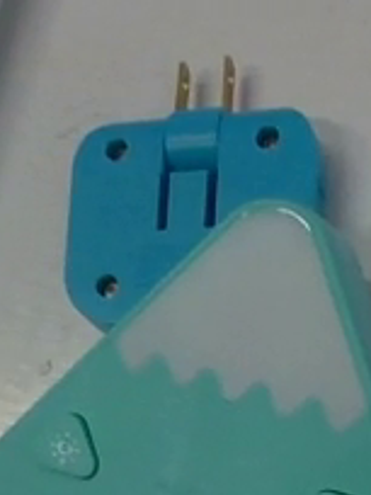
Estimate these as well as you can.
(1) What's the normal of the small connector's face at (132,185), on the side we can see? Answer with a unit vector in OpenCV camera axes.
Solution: [-0.32, -0.39, -0.86]
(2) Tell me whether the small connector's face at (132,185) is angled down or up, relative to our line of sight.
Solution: up
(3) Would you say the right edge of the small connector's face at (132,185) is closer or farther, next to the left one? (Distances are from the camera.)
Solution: closer
